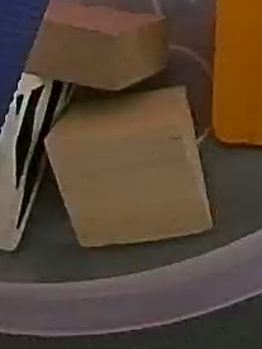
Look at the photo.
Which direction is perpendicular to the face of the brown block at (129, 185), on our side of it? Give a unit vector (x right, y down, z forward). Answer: [-0.11, 0.33, -0.94]
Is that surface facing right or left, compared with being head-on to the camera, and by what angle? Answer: 7° left
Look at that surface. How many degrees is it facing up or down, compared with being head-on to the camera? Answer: 20° down
